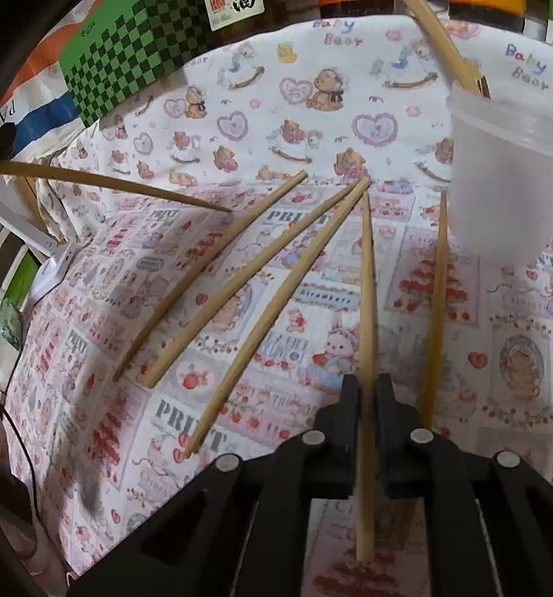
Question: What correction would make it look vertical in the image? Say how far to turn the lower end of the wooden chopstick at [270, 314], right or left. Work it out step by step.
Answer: Ends: lower [187, 459]; upper [370, 178]
Result: turn it right by 33°

